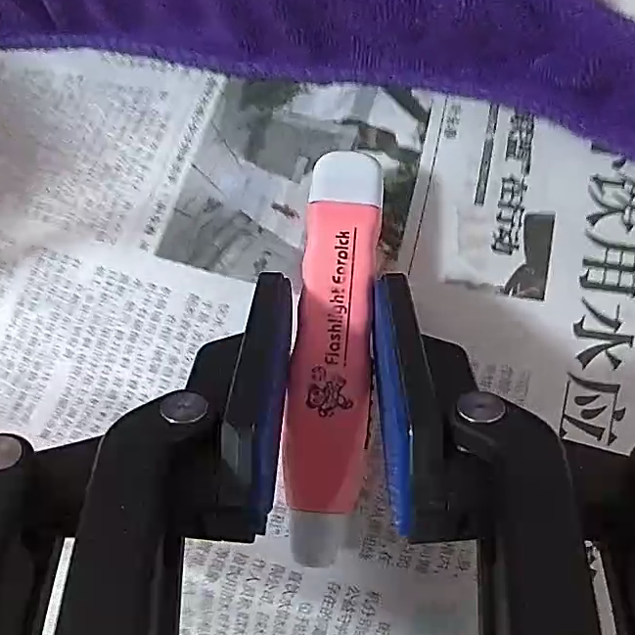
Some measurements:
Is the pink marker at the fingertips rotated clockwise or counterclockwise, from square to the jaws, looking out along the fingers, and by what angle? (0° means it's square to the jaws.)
7° CW
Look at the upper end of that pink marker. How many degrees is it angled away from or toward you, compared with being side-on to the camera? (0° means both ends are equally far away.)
8° away
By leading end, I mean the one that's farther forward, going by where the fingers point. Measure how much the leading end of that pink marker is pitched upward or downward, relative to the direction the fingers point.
47° up
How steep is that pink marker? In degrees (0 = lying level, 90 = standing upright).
2°
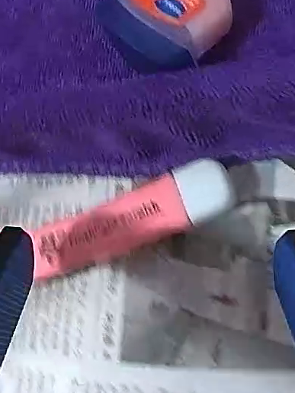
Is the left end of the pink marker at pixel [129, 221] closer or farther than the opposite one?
farther
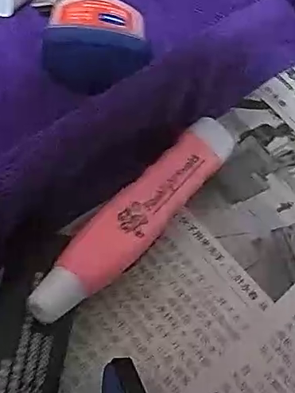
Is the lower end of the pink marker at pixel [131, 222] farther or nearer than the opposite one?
nearer
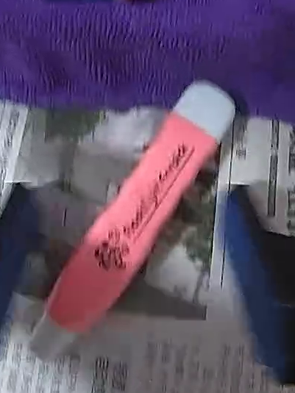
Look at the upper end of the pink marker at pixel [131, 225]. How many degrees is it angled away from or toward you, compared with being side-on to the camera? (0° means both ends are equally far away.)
3° away
